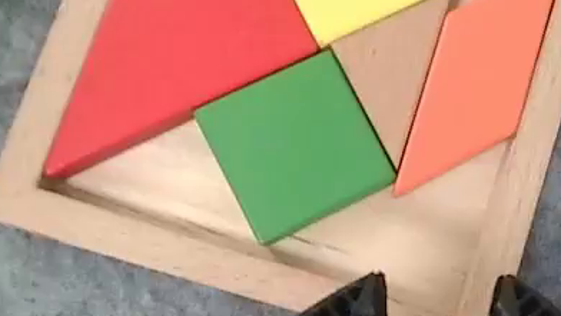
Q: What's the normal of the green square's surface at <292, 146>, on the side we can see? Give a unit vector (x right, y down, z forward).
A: (-0.10, -0.15, -0.98)
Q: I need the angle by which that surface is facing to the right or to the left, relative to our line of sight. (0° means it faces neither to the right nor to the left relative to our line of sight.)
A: 5° to the left
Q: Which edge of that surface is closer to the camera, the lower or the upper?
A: The lower edge
